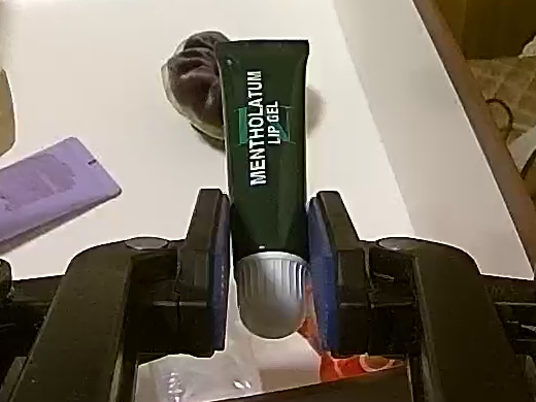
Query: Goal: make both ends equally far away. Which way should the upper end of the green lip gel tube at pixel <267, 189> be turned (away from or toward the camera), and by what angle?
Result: turn it 43° toward the camera
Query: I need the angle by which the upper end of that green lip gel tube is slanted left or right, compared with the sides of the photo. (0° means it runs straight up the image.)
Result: 3° left
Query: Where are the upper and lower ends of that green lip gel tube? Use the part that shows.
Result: <259, 40> and <276, 337>
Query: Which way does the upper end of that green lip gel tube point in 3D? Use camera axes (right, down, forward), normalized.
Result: (-0.04, -0.76, 0.65)
